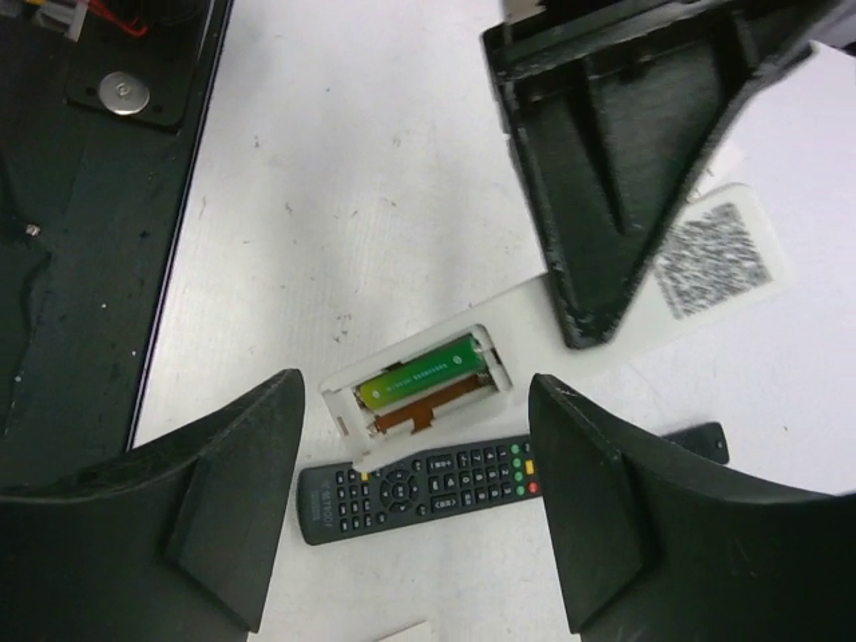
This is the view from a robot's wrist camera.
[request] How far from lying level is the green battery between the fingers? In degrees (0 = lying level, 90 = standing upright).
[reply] 39°.
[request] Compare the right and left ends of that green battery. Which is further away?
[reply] The left end.
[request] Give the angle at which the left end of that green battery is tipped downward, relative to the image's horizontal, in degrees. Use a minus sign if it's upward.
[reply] 23
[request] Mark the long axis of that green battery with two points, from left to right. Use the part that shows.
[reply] x=360, y=400 and x=479, y=350
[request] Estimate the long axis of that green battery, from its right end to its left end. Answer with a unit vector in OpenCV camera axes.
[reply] [-0.87, 0.40, 0.29]
